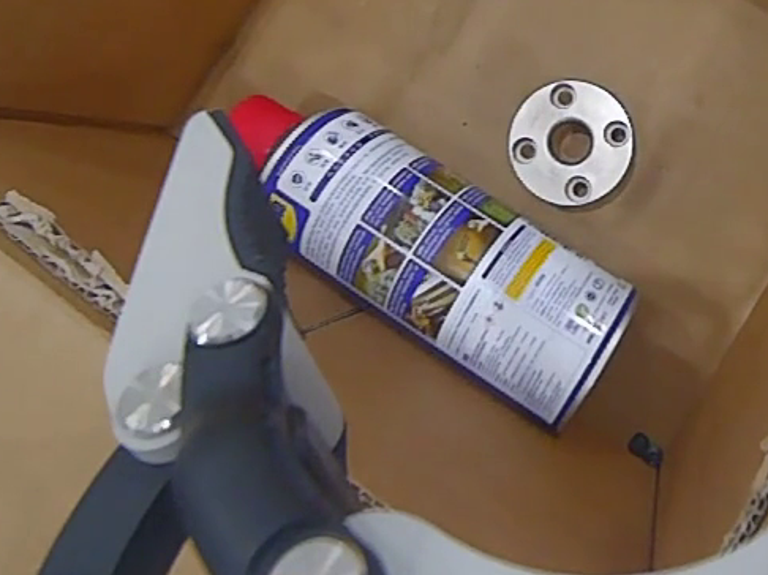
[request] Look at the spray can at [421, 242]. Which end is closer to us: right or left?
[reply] Right.
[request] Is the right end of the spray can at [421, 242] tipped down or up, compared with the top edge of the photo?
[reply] Down.
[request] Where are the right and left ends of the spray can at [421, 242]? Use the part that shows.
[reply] [601, 371] and [233, 105]
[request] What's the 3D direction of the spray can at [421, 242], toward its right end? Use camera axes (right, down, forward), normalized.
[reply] (0.77, 0.59, -0.25)
